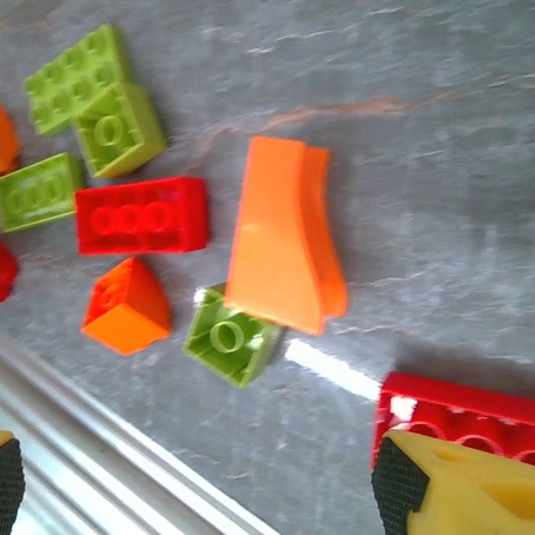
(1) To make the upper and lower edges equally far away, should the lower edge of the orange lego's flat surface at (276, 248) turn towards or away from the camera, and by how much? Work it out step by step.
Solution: Normal (right, down, forward): (-0.39, 0.11, -0.91)
Result: Turn it towards the camera by 5°
